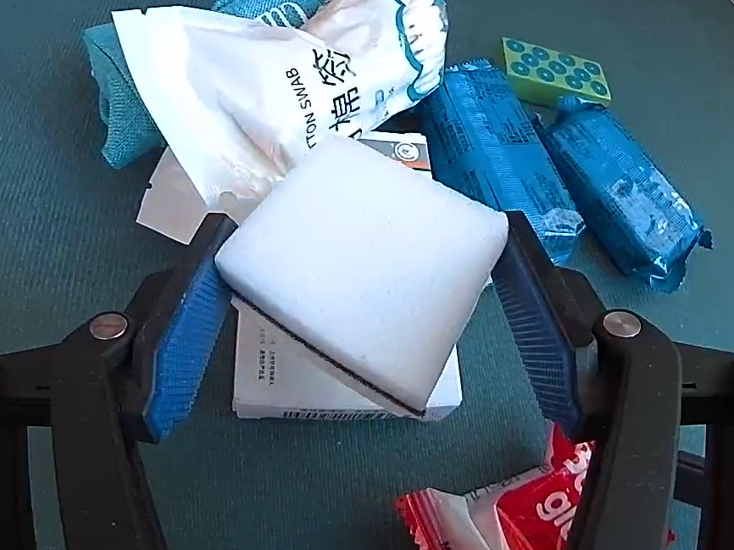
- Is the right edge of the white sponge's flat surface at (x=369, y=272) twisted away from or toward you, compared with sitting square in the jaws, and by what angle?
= Away by 5 degrees.
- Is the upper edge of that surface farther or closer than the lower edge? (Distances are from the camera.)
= Farther.
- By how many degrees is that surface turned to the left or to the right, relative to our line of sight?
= Right by 6 degrees.
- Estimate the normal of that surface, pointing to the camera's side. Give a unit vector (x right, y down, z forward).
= (0.10, -0.35, -0.93)
